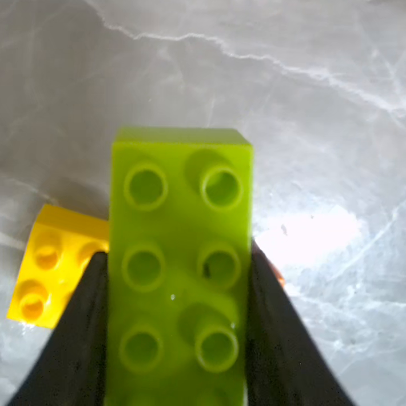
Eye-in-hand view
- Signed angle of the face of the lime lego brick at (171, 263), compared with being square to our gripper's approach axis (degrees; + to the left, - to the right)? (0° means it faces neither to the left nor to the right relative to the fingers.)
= -3
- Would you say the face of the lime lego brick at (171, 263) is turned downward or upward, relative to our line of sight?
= down
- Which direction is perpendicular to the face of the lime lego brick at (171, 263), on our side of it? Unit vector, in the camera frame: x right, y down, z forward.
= [0.11, 0.28, -0.95]
